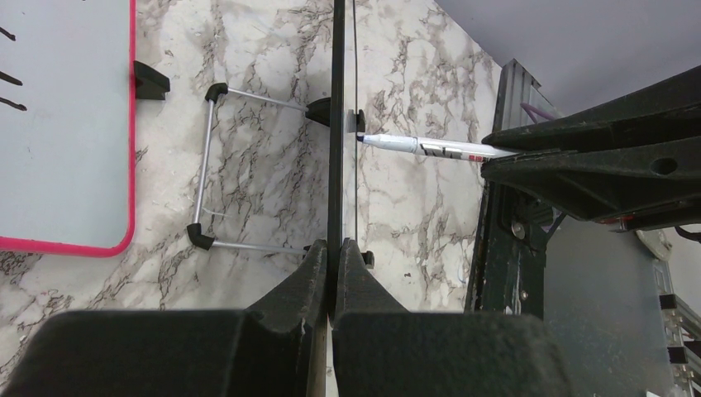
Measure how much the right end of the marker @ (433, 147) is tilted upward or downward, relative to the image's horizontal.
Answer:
7° downward.
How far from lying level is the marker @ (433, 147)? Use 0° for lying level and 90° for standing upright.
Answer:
24°.
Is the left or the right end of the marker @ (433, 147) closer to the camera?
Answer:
The left end.
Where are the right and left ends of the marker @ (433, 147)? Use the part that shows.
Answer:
(516, 157) and (357, 138)
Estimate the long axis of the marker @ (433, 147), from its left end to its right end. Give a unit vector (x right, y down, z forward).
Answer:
[0.99, 0.09, 0.09]
